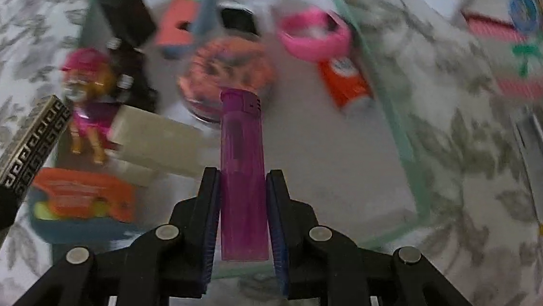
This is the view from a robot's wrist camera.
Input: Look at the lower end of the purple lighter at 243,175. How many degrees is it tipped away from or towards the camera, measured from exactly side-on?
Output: 20 deg towards the camera
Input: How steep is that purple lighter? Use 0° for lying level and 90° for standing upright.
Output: 2 deg
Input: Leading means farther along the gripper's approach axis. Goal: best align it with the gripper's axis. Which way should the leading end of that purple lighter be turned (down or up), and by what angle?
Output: turn it 42 deg down
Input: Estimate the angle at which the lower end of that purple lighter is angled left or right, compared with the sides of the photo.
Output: 2 deg right
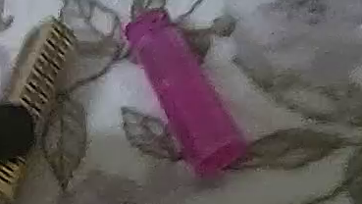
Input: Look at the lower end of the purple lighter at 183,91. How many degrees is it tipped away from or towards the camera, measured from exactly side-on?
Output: 42 deg towards the camera
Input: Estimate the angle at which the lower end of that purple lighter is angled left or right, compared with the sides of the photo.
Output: 28 deg right
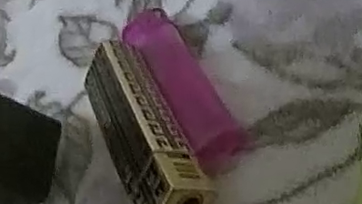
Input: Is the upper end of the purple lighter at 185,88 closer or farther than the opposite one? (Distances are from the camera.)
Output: farther
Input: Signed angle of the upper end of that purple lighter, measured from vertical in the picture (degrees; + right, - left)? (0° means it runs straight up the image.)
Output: -32
